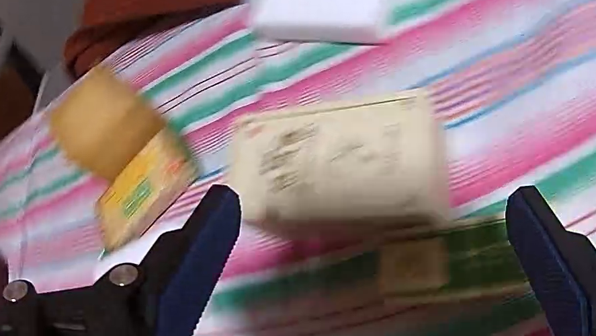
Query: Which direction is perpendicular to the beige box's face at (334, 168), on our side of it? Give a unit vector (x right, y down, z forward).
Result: [-0.51, -0.32, -0.80]
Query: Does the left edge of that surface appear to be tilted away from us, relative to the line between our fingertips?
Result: Yes
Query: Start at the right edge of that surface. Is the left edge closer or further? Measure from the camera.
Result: Further
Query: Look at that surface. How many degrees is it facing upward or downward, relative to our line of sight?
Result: Up by 21°
